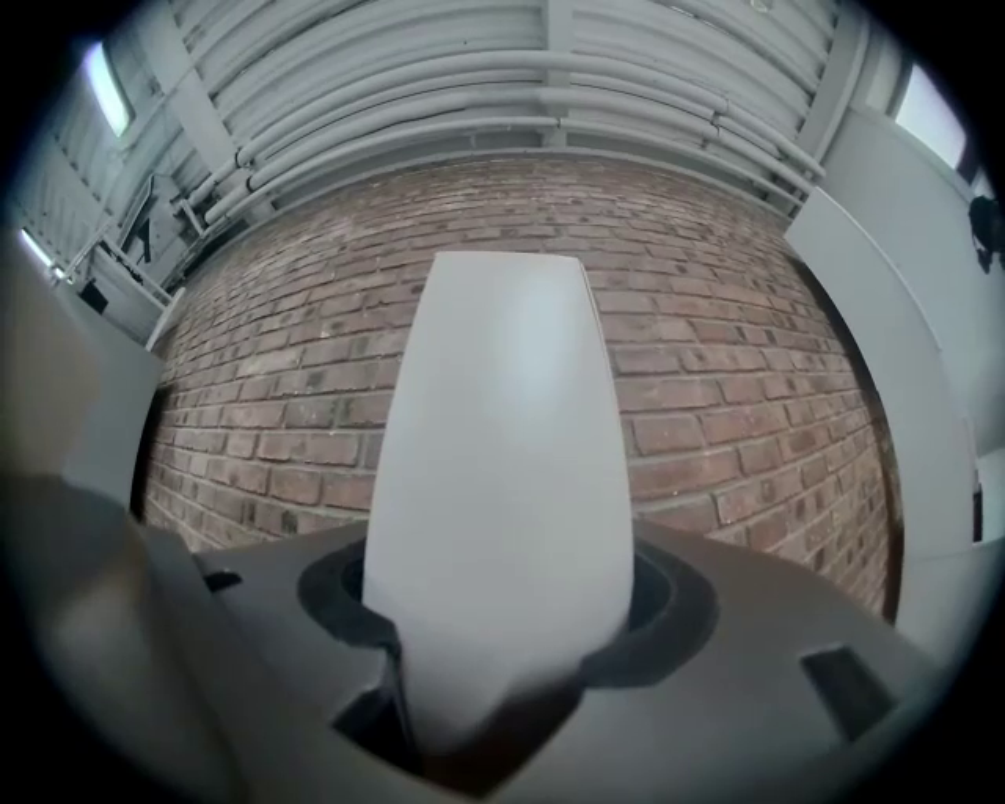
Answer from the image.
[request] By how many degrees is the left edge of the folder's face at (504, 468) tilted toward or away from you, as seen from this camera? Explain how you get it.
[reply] Normal (right, down, forward): (0.05, -0.36, -0.93)
Result: toward by 3 deg
